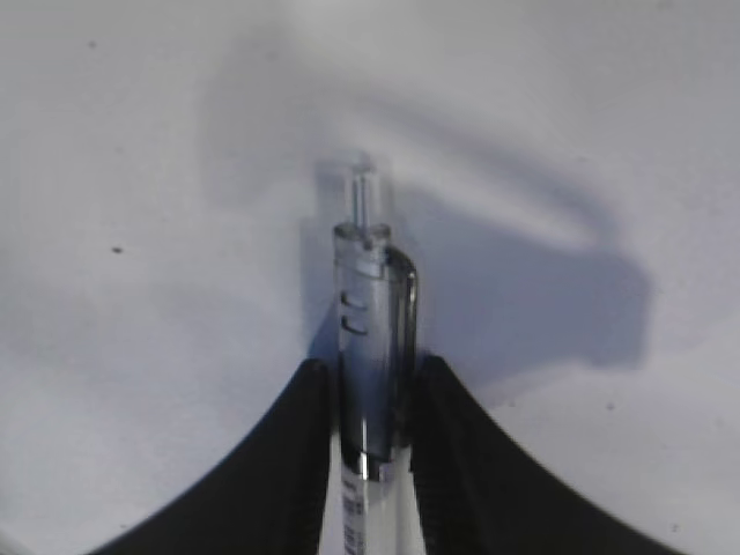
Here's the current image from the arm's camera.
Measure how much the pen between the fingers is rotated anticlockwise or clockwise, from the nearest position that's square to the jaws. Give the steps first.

Ends: upper (372, 160); lower (373, 554)
Axis, lower to upper (right, down, forward): (0.00, -0.96, -0.27)
Fingers: (-0.02, -0.45, 0.89)
Result: 0 deg

